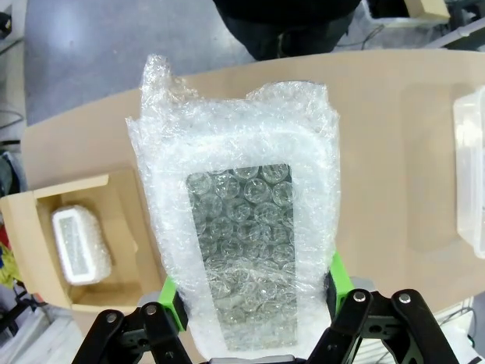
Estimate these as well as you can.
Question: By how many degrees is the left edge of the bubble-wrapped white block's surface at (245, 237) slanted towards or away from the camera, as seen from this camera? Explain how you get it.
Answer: Normal (right, down, forward): (0.03, 0.34, -0.94)
Result: 3° towards the camera

